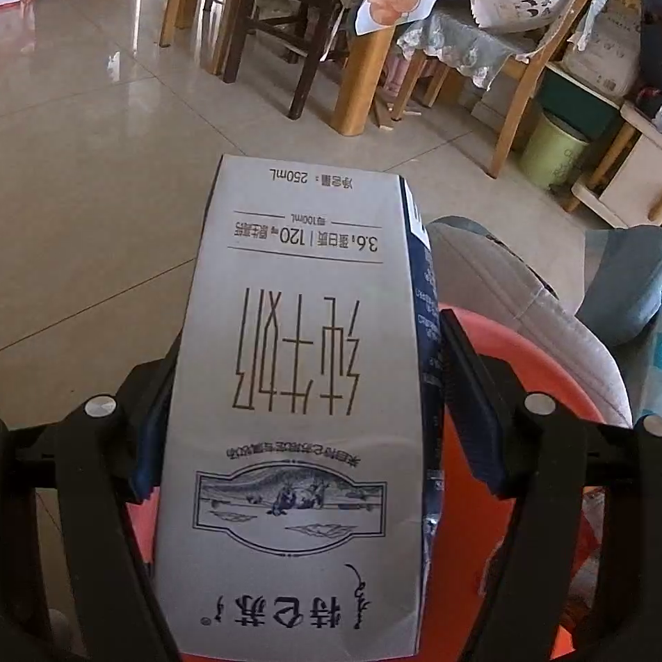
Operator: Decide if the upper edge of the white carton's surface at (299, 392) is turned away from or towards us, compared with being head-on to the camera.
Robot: Away
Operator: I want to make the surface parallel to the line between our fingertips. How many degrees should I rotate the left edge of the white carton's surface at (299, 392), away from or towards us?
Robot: Turn it 5 deg away from us
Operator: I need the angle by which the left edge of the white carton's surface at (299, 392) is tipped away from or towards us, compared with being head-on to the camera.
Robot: 3 deg towards
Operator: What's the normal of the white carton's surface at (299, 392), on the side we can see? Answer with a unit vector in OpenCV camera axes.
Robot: [0.12, -0.34, -0.93]
